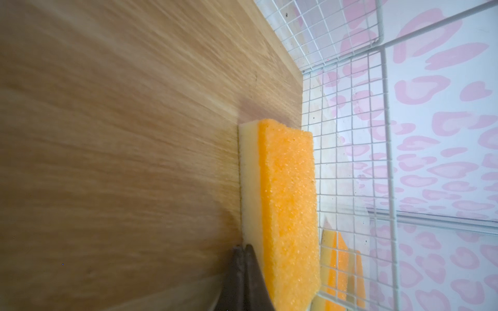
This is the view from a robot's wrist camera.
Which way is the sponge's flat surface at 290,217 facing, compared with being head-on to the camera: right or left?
Right.
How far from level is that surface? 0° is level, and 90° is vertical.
3 degrees.
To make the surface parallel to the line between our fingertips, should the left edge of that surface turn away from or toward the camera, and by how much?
Turn it away from the camera by 46 degrees.
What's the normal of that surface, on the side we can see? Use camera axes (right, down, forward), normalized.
(0.75, -0.07, -0.66)
